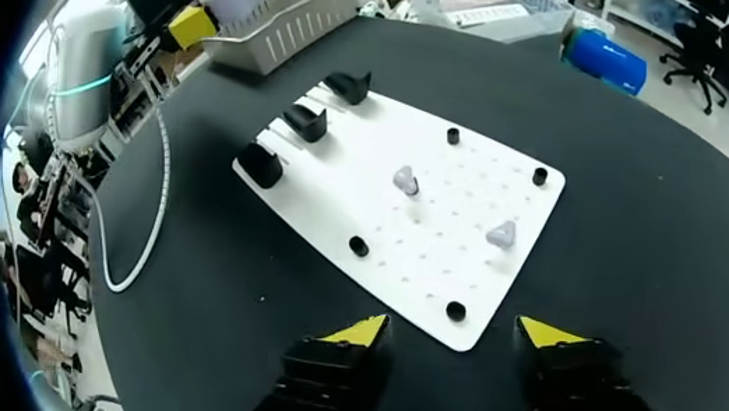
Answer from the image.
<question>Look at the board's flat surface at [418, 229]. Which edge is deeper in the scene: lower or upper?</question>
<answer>upper</answer>
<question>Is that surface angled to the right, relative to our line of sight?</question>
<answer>nope</answer>
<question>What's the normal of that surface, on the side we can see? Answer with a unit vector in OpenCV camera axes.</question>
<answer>x=-0.28, y=-0.51, z=-0.81</answer>
